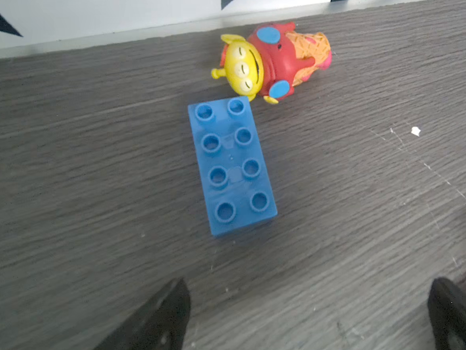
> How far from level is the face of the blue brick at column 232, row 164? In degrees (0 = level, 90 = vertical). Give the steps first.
Normal (right, down, forward): (-0.08, -0.28, -0.96)
Up: (-0.01, -0.30, -0.95)
Result: 4°
